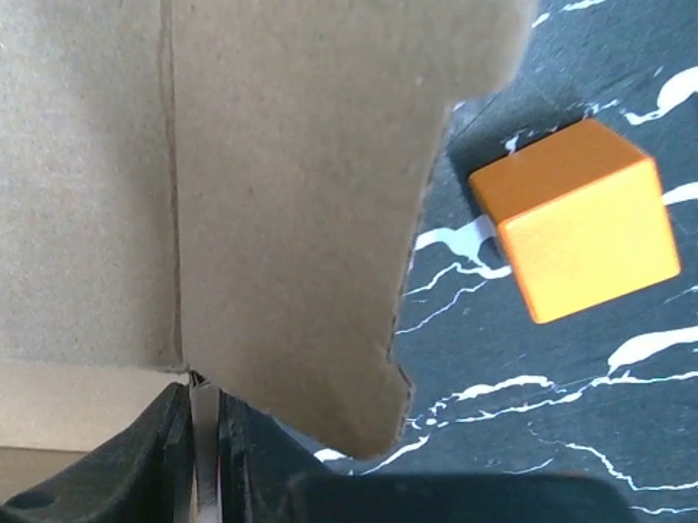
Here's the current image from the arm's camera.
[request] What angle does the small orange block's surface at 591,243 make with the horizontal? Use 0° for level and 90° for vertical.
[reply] 1 degree
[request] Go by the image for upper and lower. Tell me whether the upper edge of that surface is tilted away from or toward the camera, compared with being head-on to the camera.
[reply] toward
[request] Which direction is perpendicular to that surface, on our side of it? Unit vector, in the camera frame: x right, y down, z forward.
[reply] (0.04, 0.49, -0.87)
